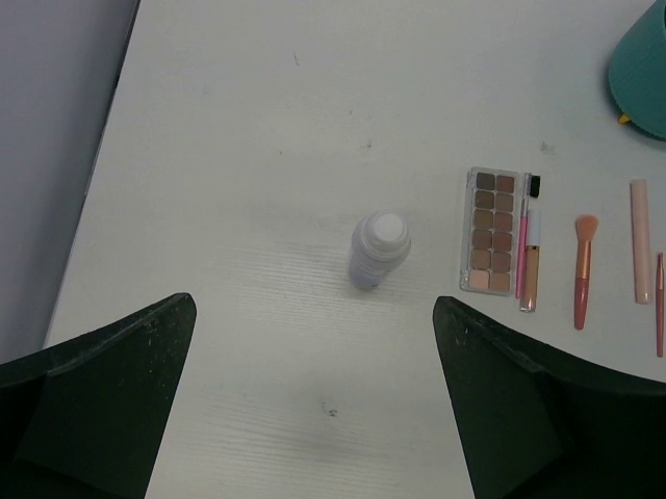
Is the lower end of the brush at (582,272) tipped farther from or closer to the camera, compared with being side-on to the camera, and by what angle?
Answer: 14 deg closer
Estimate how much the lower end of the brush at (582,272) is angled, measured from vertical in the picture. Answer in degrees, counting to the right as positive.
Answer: -4
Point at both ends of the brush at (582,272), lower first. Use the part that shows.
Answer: (578,330) and (586,215)
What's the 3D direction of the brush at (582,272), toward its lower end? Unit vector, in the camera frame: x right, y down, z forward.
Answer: x=-0.19, y=0.96, z=-0.22
